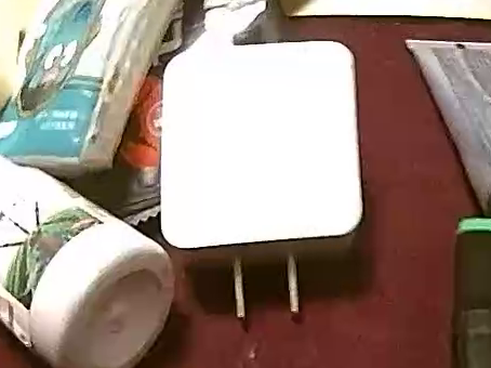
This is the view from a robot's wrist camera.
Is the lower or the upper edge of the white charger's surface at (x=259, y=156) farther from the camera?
upper
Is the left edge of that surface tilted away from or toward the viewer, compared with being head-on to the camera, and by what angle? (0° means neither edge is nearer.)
3 degrees away
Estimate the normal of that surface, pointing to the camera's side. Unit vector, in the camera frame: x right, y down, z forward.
x=-0.07, y=-0.32, z=-0.94
